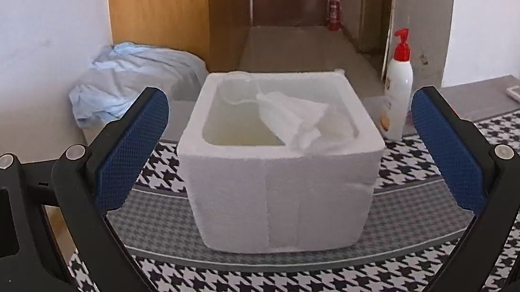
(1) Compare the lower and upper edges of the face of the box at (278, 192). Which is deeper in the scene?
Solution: lower
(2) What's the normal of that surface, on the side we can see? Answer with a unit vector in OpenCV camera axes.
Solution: x=-0.01, y=0.62, z=-0.79
